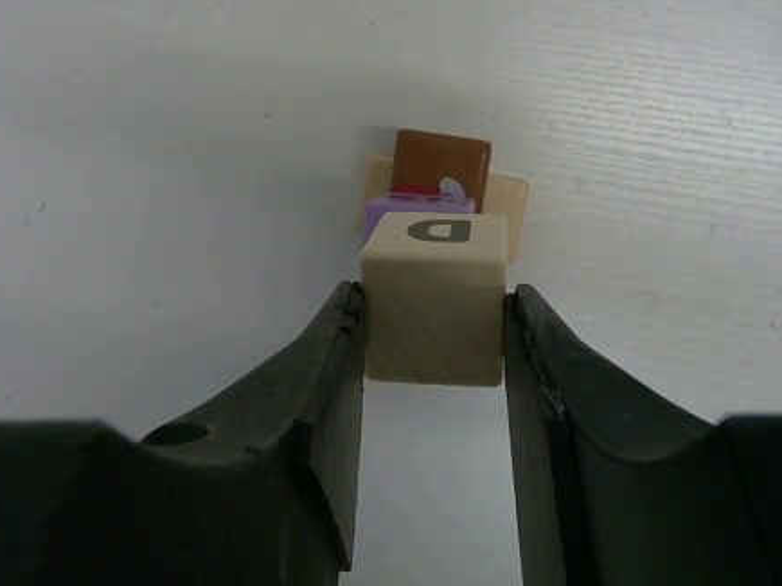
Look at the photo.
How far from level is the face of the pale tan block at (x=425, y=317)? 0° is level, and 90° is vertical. 10 degrees
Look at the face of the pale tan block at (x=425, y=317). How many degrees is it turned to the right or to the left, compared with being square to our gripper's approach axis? left by 6 degrees
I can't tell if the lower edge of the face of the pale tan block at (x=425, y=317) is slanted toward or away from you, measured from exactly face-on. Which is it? away
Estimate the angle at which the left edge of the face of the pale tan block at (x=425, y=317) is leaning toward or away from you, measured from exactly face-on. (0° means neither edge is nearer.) away by 7 degrees
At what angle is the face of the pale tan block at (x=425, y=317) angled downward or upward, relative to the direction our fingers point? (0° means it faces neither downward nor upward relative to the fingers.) up by 33 degrees
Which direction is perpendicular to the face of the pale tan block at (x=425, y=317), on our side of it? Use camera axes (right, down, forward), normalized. [-0.15, 0.41, -0.90]
